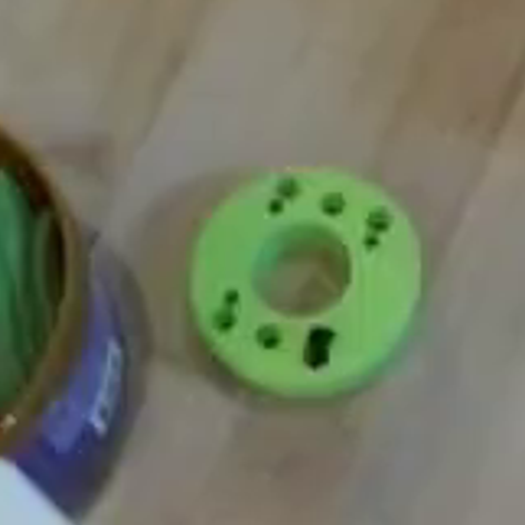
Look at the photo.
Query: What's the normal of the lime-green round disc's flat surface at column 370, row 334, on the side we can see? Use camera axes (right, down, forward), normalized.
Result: (-0.17, -0.45, -0.88)
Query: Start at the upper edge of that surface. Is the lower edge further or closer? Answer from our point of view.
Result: closer
